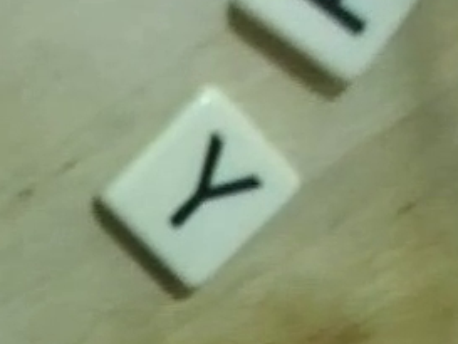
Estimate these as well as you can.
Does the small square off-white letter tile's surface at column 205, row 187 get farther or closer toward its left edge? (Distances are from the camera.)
Closer
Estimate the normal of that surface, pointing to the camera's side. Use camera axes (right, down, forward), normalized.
(0.39, 0.16, -0.91)
